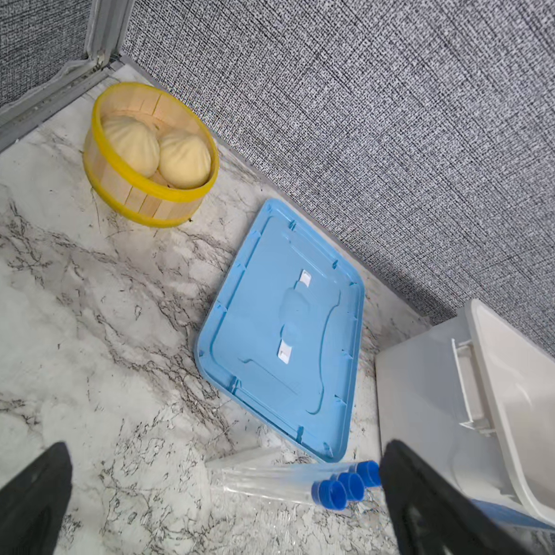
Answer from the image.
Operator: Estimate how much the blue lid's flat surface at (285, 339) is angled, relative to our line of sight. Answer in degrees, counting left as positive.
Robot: -43
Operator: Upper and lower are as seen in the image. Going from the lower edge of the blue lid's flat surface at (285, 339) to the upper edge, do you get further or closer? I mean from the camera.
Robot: further
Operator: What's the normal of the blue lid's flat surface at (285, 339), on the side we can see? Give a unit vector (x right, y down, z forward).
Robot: (0.63, -0.42, -0.66)
